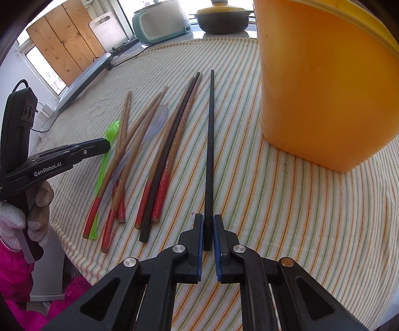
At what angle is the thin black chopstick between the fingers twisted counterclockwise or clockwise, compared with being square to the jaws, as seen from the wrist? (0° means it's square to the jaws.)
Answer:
CW by 3 degrees
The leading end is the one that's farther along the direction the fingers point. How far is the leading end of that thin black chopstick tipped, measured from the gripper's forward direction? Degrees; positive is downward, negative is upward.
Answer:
-52
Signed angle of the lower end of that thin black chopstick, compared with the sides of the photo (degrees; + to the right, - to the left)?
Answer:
-2
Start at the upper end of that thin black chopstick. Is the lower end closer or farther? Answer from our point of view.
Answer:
Closer
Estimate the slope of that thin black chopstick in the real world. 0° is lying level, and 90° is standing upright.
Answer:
1 degree
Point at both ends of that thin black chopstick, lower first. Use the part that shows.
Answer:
(207, 250) and (212, 70)
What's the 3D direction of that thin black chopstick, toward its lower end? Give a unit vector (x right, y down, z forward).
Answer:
x=-0.06, y=0.89, z=-0.45
